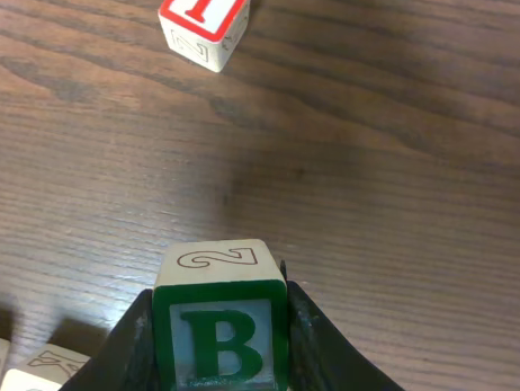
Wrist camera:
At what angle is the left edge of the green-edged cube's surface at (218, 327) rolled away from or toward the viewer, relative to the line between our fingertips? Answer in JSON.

{"direction": "toward", "degrees": 3}

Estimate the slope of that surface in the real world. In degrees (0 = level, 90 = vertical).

8°

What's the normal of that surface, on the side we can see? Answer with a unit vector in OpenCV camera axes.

[0.18, 0.05, -0.98]

